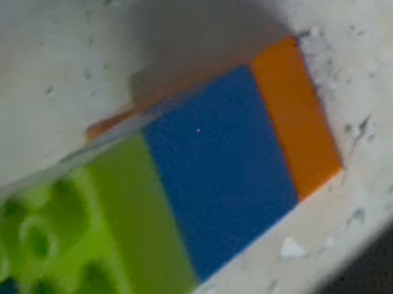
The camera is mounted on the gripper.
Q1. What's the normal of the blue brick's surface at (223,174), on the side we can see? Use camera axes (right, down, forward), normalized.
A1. (0.64, -0.24, -0.73)

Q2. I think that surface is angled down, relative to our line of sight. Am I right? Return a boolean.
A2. false

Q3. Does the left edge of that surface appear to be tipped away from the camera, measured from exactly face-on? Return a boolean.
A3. false

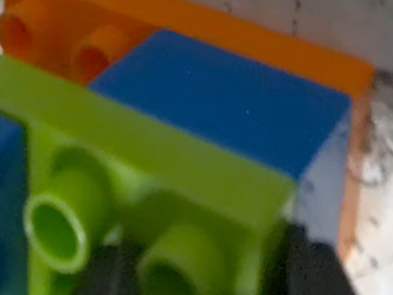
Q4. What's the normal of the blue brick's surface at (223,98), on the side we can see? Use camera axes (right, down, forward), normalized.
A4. (0.06, -0.79, -0.61)

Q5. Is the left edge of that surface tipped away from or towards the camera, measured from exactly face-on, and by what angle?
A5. towards by 7 deg

